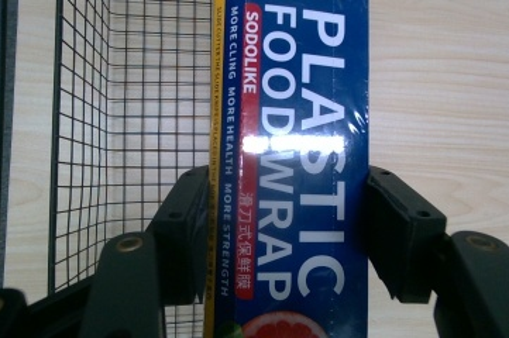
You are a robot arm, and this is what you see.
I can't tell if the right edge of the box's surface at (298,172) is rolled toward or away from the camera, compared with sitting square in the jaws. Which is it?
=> Away
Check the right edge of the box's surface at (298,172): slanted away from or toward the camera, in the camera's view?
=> Away
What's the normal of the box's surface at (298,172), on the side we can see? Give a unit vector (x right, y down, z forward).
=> x=0.17, y=-0.11, z=-0.98
